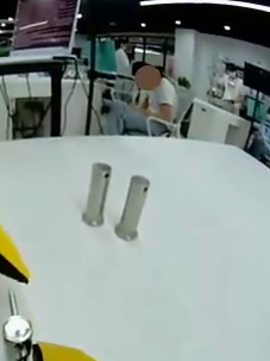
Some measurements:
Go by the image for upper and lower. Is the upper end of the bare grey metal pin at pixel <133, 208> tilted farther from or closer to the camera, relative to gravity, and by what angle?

0°

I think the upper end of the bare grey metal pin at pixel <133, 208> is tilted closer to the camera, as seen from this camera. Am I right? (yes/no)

yes

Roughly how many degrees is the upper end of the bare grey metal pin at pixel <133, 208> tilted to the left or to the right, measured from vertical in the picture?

16° to the right

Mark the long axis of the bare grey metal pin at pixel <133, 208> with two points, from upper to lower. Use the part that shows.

<141, 176> and <124, 239>

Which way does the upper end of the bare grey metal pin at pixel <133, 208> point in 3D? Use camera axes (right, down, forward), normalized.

[0.24, -0.89, -0.39]

